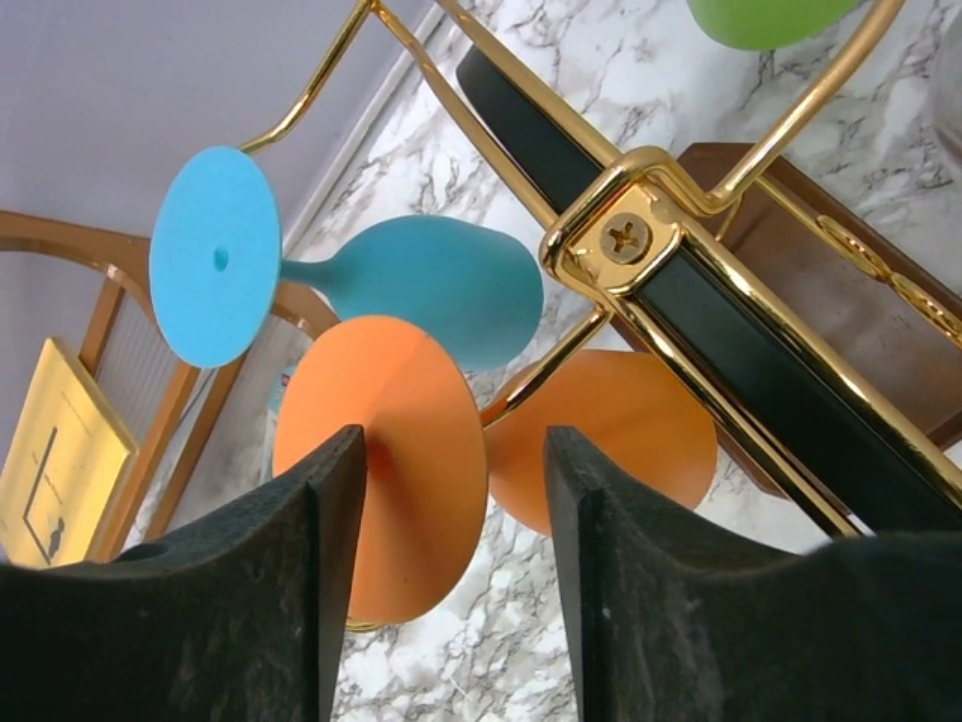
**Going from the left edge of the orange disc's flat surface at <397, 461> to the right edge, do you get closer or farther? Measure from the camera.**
closer

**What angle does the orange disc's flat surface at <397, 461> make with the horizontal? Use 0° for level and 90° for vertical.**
3°

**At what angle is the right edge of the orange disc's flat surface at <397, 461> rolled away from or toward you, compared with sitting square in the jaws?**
toward by 33°

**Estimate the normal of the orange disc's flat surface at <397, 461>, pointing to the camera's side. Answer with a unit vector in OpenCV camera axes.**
[-0.54, -0.06, -0.84]

